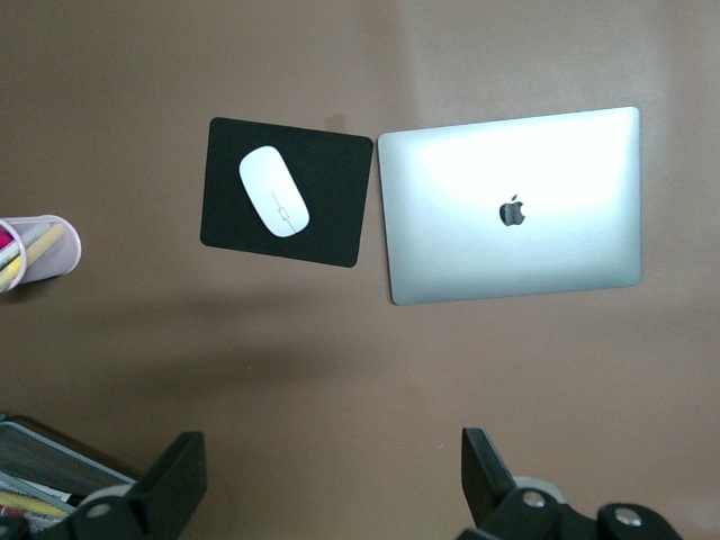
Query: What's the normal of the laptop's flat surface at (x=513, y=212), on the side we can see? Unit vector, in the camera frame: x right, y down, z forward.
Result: [-0.08, 0.14, -0.99]
